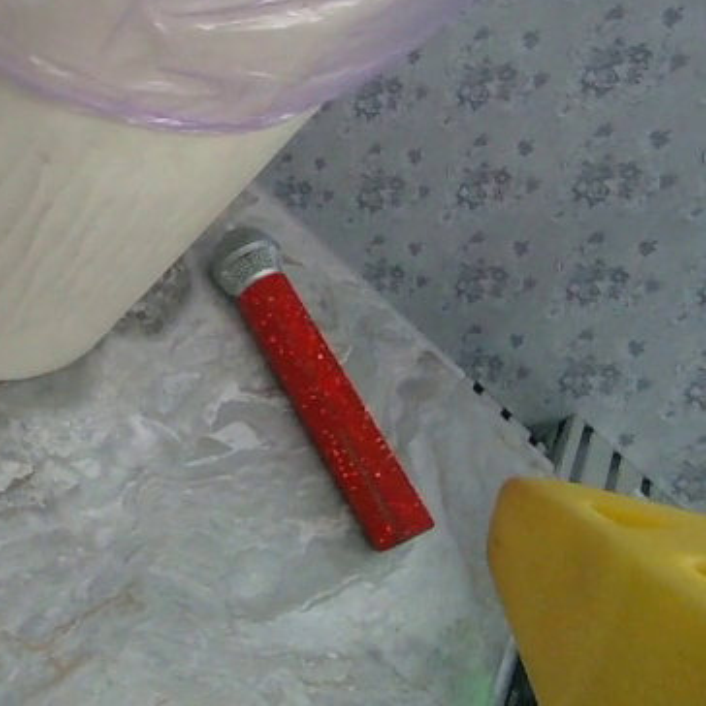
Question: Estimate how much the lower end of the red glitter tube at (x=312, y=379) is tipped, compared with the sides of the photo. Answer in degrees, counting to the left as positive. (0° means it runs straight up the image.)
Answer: -30

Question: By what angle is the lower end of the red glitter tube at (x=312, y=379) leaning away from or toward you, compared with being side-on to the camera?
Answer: 11 degrees toward

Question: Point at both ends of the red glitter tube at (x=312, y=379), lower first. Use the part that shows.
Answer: (x=406, y=540) and (x=227, y=234)

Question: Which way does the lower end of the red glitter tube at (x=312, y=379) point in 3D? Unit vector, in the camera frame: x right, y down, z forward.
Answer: [0.50, 0.85, -0.18]

